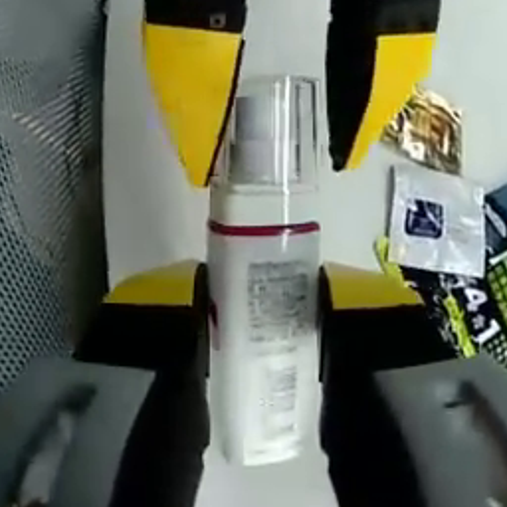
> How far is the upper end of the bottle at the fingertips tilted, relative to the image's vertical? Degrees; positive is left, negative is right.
0
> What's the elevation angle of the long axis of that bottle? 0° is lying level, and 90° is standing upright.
27 degrees
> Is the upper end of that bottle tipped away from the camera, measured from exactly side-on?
no
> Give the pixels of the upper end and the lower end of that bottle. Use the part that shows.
<265, 78> and <265, 465>
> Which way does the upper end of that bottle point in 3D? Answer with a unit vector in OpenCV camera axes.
[0.00, -0.98, -0.19]
